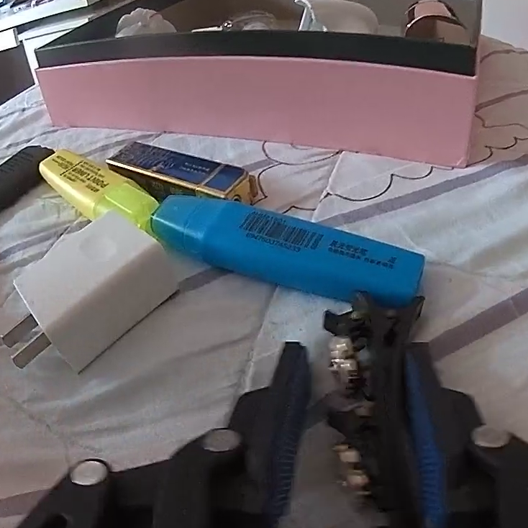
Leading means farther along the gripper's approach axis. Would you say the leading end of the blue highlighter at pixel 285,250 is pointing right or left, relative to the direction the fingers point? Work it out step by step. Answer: Ends: left 152,215; right 420,285
Axis, right to left (right, down, forward): x=-0.89, y=-0.24, z=0.39
Fingers: x=0.19, y=-0.29, z=0.94
Result: left
